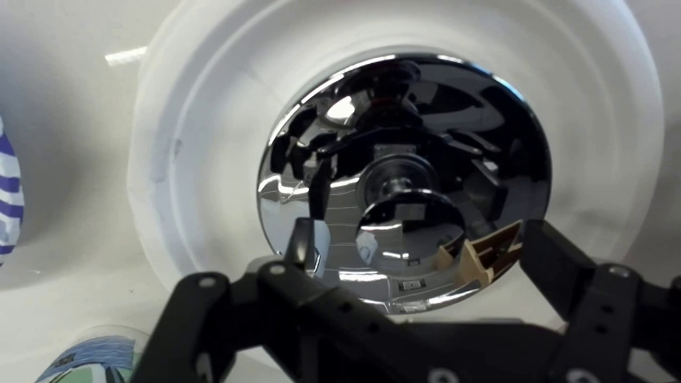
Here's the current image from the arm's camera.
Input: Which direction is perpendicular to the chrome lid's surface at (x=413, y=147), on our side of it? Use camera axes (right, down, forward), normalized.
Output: x=-0.01, y=0.44, z=-0.90
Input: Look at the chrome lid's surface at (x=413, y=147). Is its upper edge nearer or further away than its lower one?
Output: nearer
